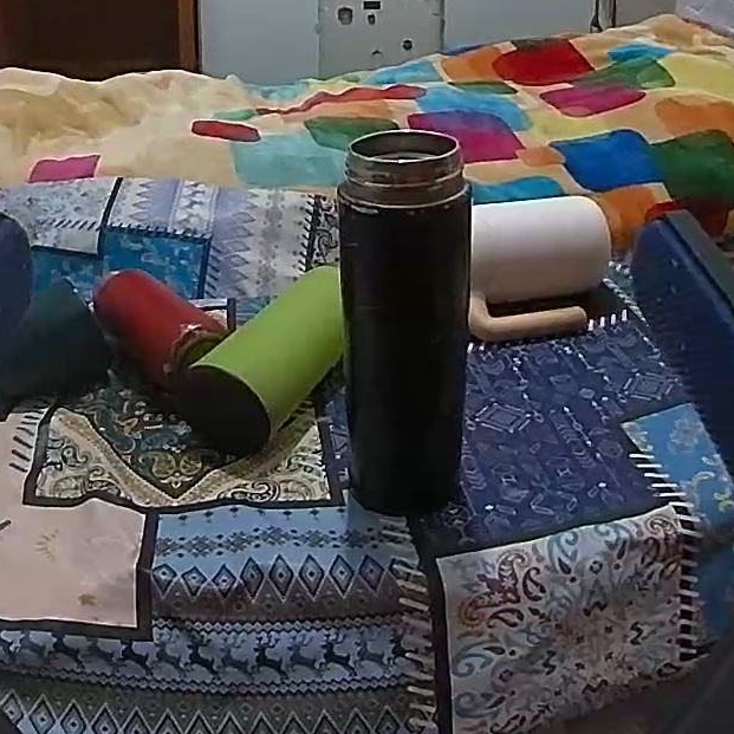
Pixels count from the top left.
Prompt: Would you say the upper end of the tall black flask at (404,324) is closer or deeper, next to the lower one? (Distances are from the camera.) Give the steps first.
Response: Ends: upper (397,131); lower (407,513)
Axis, lower to upper (right, down, forward): (-0.04, -0.84, -0.54)
Result: closer

